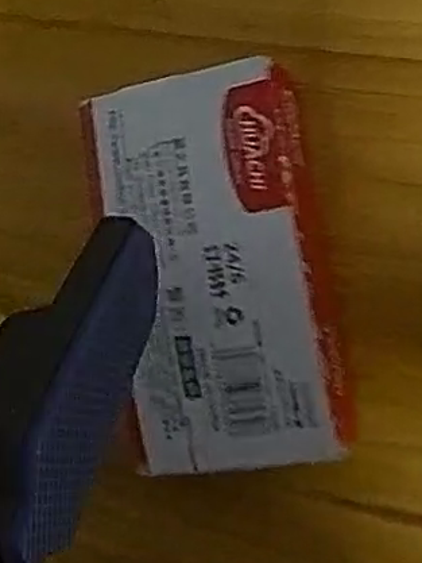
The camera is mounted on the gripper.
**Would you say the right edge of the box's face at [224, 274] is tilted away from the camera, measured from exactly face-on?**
no

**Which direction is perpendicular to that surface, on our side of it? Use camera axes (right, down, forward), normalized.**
(-0.38, 0.00, -0.92)

